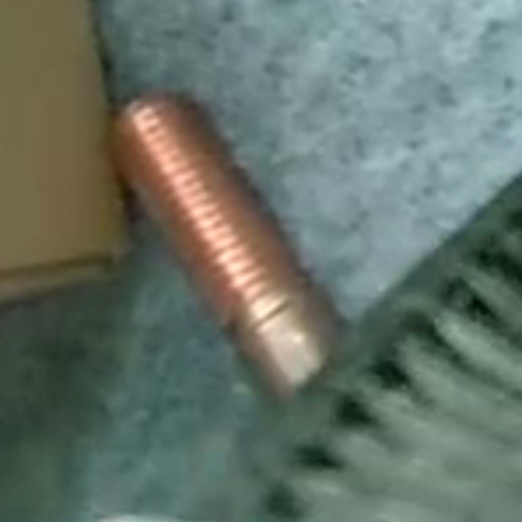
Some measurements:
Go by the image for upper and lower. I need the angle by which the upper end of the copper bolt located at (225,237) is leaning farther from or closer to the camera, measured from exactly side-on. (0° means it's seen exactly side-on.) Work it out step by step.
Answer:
Ends: upper (133,102); lower (316,371)
Axis, lower to upper (right, down, forward): [-0.53, -0.77, 0.35]
Result: Farther by 22°
